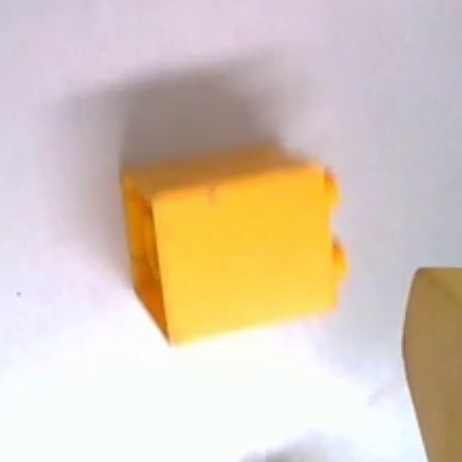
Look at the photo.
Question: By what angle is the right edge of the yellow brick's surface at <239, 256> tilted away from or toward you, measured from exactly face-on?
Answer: Away by 20 degrees

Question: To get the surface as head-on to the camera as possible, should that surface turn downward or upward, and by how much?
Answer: Turn it up by 17 degrees

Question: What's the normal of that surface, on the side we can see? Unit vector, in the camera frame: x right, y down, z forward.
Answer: (0.33, 0.24, -0.91)

